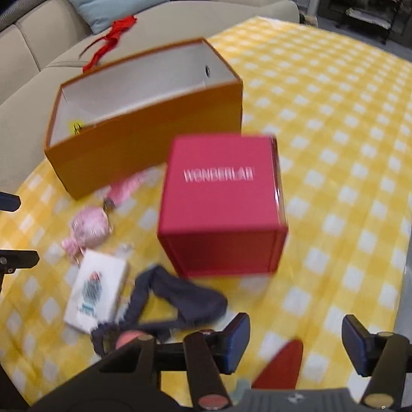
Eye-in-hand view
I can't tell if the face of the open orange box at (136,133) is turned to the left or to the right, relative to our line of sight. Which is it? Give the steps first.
Normal (right, down, forward): [0.33, 0.74, -0.58]
Result: right
